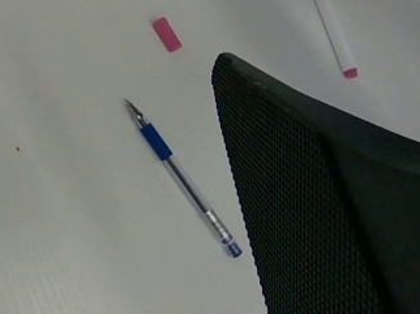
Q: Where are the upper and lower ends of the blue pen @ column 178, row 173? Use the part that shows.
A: column 125, row 100 and column 239, row 255
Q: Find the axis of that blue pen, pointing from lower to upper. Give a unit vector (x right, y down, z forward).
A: (-0.58, -0.79, -0.16)
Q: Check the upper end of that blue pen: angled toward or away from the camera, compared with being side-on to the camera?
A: toward
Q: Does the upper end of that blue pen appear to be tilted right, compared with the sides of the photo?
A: no
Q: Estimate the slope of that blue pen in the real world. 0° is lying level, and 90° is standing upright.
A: 2°
